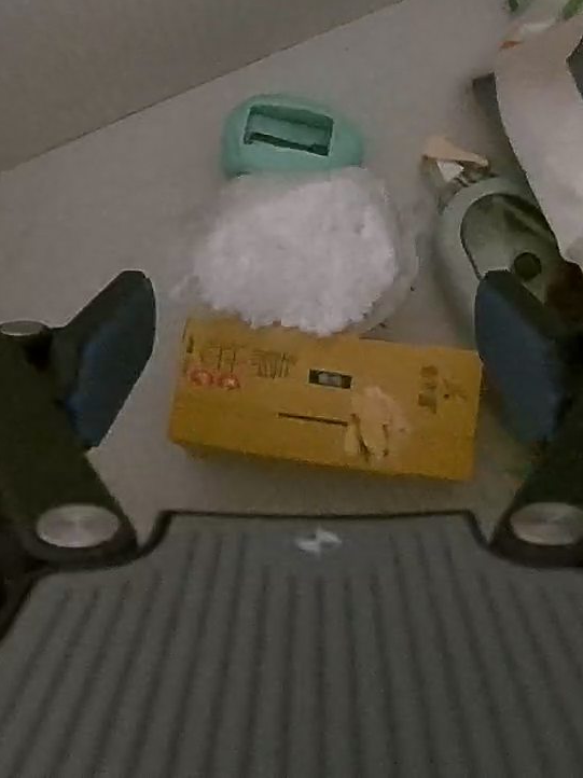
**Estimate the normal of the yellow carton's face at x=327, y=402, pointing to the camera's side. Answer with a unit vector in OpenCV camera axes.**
(-0.04, -0.13, -0.99)

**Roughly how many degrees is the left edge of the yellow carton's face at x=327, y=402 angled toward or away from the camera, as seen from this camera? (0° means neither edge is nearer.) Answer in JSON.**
{"direction": "none", "degrees": 0}

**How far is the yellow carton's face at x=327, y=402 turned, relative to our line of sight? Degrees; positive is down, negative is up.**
-7

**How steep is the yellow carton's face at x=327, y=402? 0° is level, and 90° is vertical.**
2°

